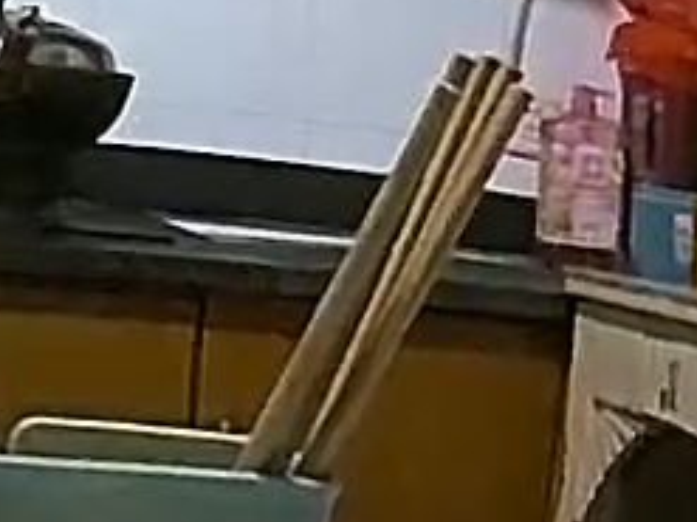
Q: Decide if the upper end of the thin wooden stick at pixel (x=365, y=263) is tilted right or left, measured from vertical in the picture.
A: Right.
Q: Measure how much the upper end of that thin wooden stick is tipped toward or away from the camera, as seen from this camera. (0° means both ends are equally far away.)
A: Away by 4°.
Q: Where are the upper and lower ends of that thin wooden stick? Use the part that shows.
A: (x=466, y=53) and (x=258, y=473)
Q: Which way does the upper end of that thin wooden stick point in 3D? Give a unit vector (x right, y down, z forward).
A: [0.46, -0.89, 0.07]
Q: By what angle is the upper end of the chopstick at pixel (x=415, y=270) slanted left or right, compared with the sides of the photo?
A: Right by 26°.
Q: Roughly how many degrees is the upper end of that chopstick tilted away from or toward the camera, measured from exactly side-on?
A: Away by 1°.
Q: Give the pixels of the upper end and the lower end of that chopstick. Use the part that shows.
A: (x=510, y=65) and (x=314, y=475)
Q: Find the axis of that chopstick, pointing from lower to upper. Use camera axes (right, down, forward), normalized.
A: [0.45, -0.90, 0.00]
